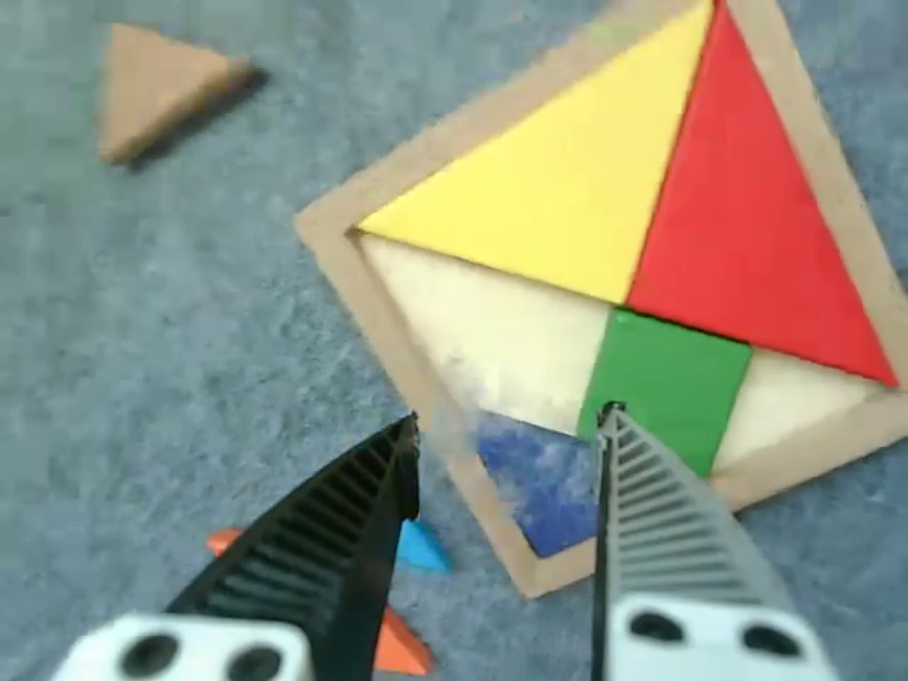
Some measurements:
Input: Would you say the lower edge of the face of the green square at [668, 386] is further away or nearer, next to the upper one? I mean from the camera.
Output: further away
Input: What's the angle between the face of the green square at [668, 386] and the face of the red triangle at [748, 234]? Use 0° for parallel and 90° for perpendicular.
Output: 2 degrees
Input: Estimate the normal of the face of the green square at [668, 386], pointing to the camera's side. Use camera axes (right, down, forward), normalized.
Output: [-0.13, 0.25, -0.96]
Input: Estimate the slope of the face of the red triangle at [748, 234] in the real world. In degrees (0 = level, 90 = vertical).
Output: 1 degree
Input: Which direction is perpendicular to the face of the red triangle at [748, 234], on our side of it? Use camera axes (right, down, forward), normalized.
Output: [-0.09, 0.24, -0.97]
